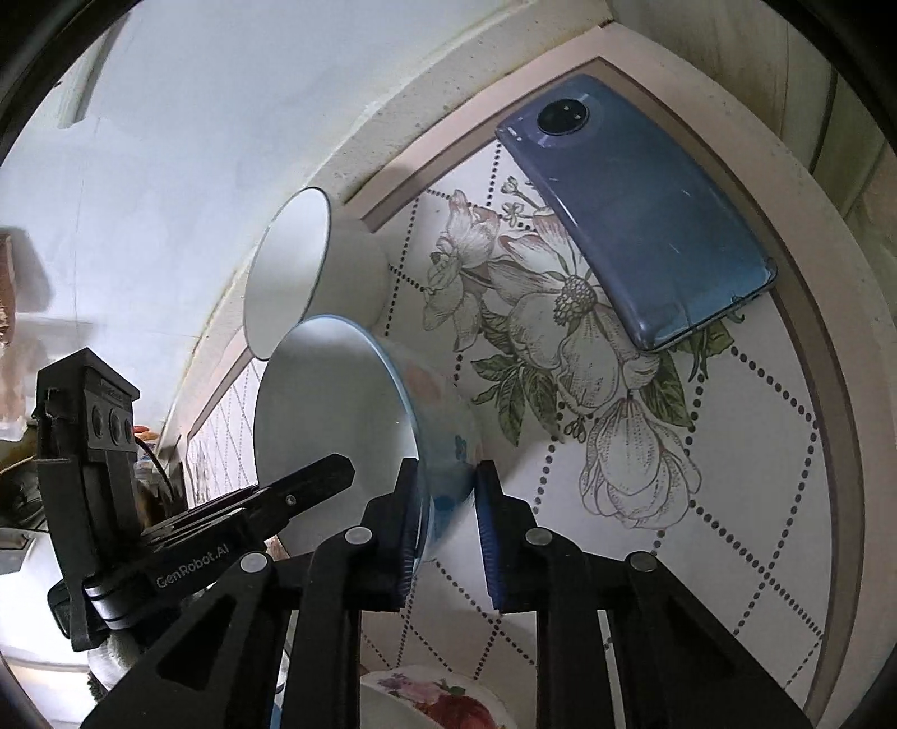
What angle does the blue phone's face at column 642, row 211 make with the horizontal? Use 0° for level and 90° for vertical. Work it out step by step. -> Normal (right, down, forward): x=-0.58, y=-0.09, z=-0.81
Up: x=-0.59, y=-0.11, z=-0.80
Result: 1°.
